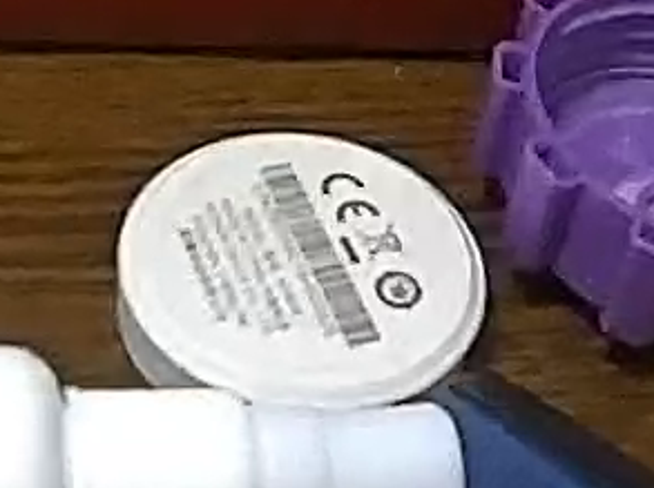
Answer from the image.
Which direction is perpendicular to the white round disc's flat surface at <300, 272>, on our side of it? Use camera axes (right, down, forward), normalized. (0.14, -0.67, -0.73)
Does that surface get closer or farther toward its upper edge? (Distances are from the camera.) farther
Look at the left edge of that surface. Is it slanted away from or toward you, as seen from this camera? toward
